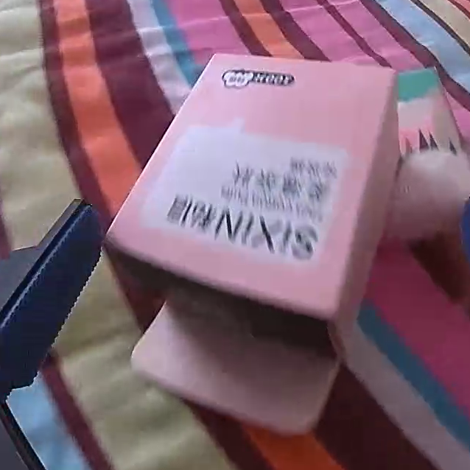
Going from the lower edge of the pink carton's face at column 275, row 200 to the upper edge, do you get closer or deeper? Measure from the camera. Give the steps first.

Normal (right, down, forward): (-0.26, -0.35, -0.90)
Result: Deeper

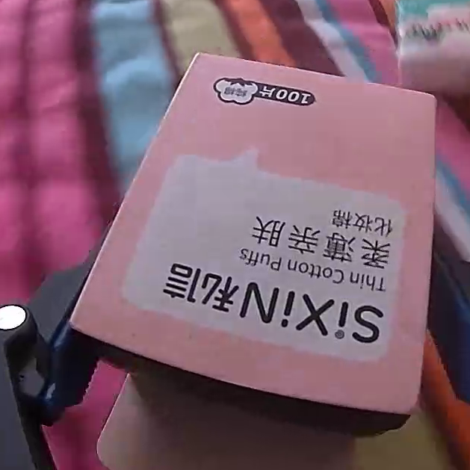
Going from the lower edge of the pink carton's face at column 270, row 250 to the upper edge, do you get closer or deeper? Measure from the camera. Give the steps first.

Normal (right, down, forward): (-0.09, -0.40, -0.91)
Result: Deeper

